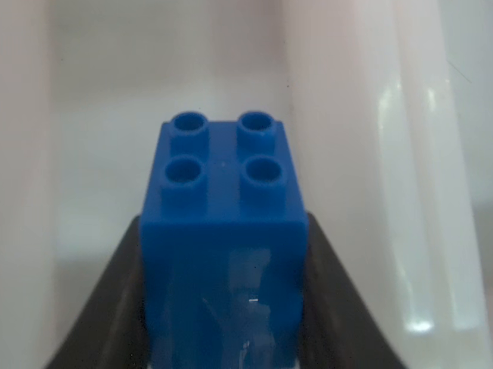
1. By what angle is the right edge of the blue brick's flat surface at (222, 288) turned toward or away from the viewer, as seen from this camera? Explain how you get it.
Normal (right, down, forward): [0.06, 0.40, -0.91]
Result: 1° away.
